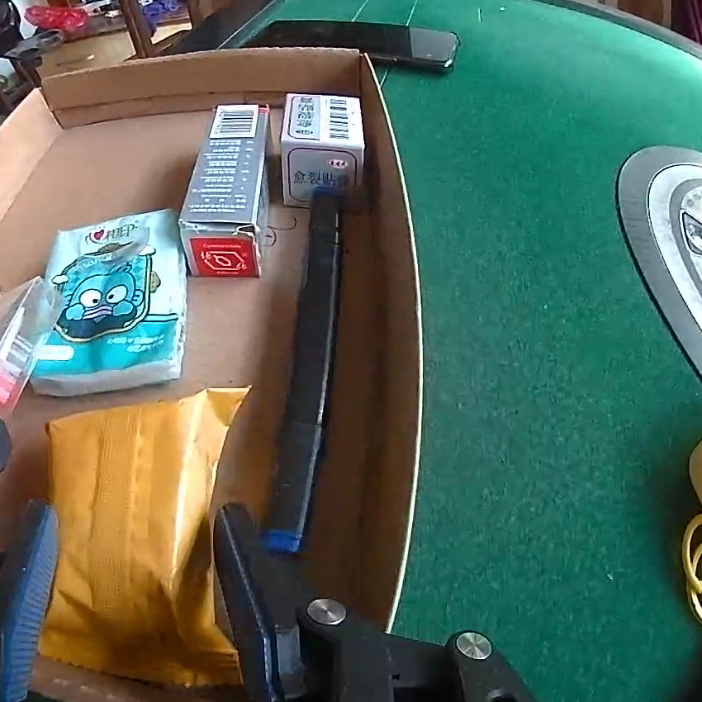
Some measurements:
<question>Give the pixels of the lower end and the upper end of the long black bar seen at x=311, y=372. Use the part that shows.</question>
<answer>x=280, y=552 and x=326, y=189</answer>
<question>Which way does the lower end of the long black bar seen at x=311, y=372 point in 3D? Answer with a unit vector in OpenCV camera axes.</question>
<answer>[-0.06, 0.81, -0.58]</answer>
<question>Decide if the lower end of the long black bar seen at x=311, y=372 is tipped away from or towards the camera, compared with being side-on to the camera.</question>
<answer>towards the camera</answer>
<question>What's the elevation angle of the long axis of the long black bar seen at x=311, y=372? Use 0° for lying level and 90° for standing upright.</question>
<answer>1 deg</answer>
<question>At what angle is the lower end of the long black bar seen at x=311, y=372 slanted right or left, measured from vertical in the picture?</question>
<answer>7 deg left</answer>
